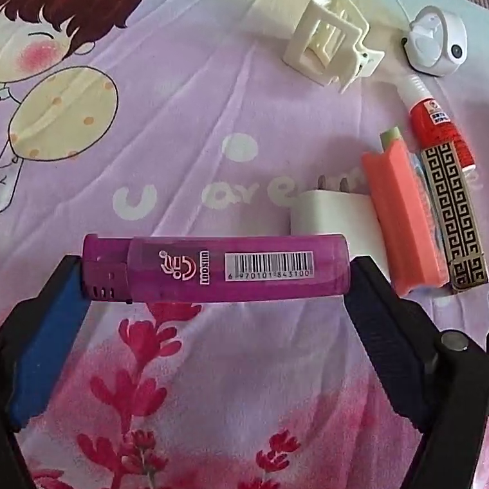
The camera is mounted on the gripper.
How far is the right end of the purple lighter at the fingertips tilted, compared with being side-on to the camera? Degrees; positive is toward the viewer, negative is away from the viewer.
-3
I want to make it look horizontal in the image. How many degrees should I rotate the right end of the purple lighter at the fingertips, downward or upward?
turn it down by 1°
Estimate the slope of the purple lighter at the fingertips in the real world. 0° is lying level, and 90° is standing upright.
3°
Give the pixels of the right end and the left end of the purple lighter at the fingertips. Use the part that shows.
<350, 264> and <82, 269>
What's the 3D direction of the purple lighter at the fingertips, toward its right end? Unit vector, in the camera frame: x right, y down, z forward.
[0.99, -0.02, 0.12]
